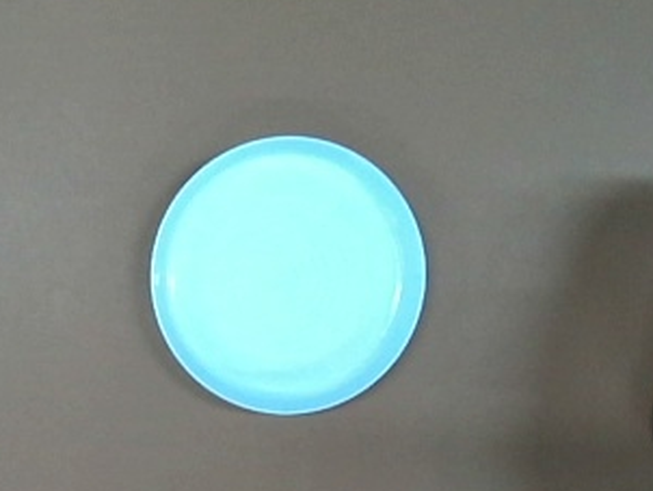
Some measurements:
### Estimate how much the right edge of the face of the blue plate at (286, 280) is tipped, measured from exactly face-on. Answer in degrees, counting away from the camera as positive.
6

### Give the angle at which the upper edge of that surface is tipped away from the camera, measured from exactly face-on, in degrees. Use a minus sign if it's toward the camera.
2

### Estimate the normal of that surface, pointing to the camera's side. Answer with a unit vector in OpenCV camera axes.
x=0.15, y=-0.07, z=-0.99

